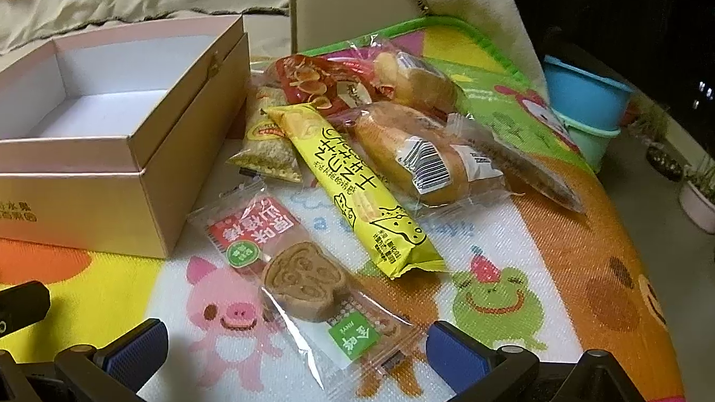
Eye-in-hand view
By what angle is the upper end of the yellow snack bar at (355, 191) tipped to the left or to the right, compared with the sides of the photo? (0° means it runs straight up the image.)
38 deg to the left
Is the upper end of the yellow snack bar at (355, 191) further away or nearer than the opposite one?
Further away
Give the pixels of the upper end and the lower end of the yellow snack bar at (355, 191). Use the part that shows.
(280, 99) and (427, 285)
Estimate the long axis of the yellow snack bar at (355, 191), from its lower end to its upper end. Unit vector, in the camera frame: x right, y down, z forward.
x=-0.54, y=-0.69, z=0.48
